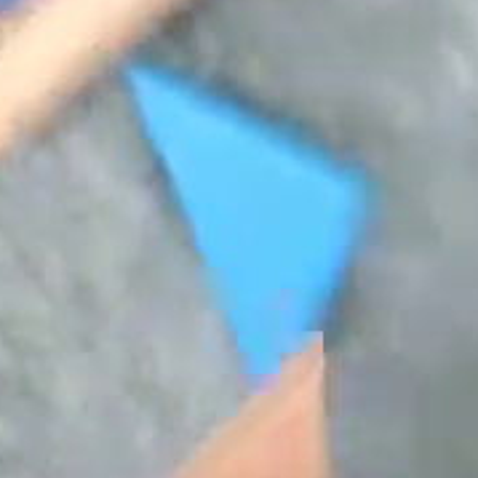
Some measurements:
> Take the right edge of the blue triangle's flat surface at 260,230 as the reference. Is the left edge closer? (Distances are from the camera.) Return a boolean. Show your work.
Normal (right, down, forward): [-0.17, 0.36, -0.92]
Result: false
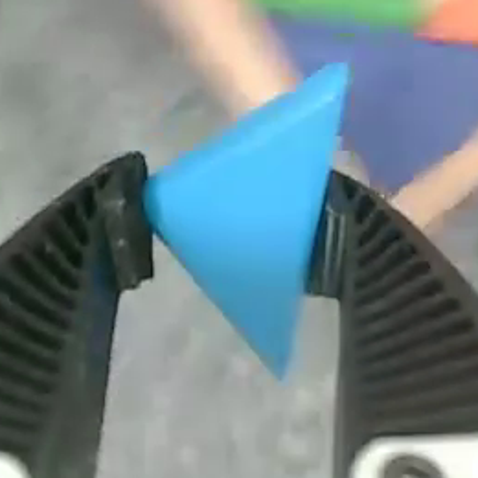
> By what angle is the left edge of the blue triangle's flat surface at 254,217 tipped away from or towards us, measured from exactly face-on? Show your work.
Normal (right, down, forward): [0.00, 0.50, -0.86]
Result: towards us by 1 deg
